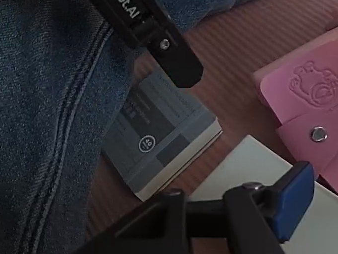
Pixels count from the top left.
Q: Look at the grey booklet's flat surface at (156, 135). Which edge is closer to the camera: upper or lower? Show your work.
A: Normal (right, down, forward): [-0.37, -0.52, -0.77]
Result: the lower edge
